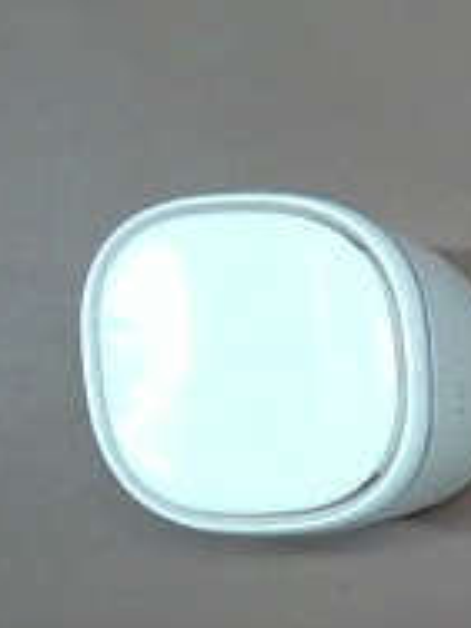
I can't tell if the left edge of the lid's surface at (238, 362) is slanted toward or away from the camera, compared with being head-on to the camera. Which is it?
Away from the camera.
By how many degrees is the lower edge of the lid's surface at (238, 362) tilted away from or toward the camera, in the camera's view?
2° toward the camera.
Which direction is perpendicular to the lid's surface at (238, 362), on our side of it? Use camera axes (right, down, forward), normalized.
(-0.46, -0.06, -0.89)
